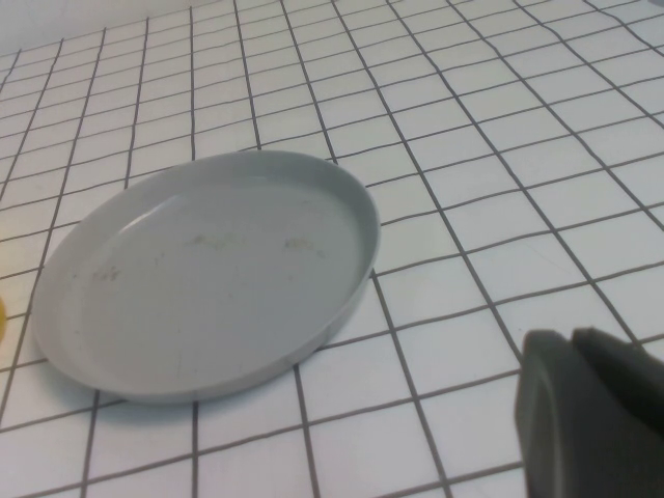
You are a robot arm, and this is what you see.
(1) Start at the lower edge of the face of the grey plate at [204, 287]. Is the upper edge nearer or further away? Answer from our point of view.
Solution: further away
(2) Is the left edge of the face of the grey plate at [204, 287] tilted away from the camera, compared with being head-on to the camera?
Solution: yes
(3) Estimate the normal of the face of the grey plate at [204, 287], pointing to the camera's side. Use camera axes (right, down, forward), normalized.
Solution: [-0.18, -0.73, -0.66]
